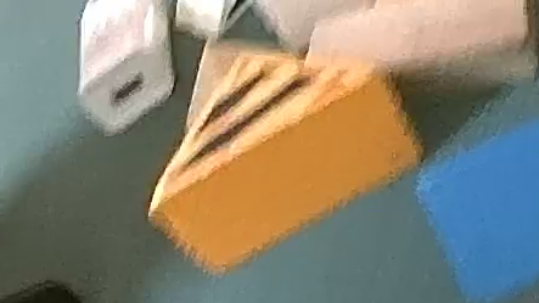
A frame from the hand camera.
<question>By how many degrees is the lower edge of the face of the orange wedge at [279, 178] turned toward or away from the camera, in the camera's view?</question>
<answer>35° away from the camera</answer>
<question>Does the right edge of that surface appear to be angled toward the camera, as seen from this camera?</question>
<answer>No</answer>
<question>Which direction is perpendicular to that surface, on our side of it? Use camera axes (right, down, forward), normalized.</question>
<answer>[0.28, 0.52, -0.81]</answer>
